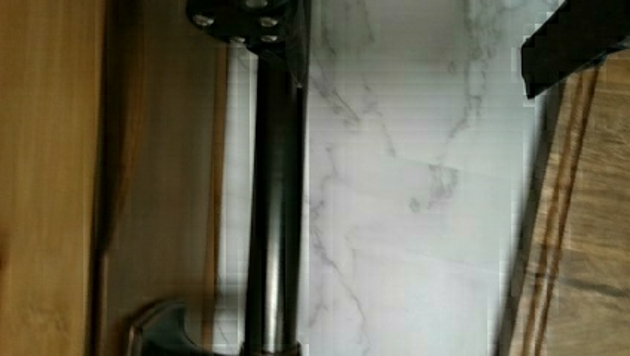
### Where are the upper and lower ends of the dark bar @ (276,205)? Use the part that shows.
(282,62) and (270,355)

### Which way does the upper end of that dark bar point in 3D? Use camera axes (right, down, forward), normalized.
[0.04, -1.00, 0.03]

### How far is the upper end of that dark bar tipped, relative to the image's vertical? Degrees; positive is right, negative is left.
2

